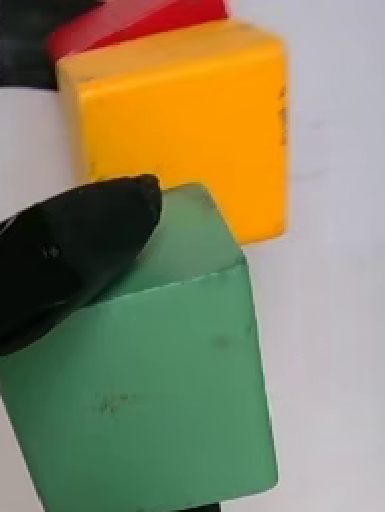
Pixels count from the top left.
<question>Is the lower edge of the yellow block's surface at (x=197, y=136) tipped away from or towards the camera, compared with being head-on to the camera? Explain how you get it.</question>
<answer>Normal (right, down, forward): x=0.22, y=0.35, z=-0.91
Result: Away from the camera</answer>
